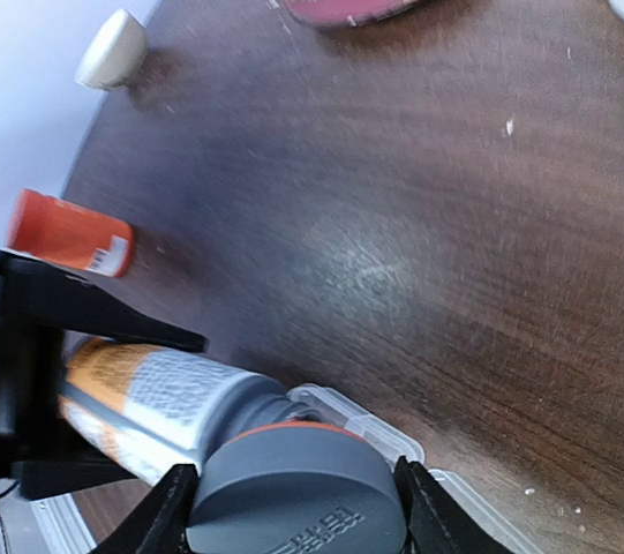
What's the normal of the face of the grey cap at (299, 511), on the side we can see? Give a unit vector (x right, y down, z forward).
[0.04, 0.16, -0.99]
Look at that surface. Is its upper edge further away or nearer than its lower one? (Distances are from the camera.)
nearer
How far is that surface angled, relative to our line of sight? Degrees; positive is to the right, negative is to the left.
1
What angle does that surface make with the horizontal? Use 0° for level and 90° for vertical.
44 degrees
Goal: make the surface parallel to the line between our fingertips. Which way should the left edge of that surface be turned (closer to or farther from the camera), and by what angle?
0 degrees
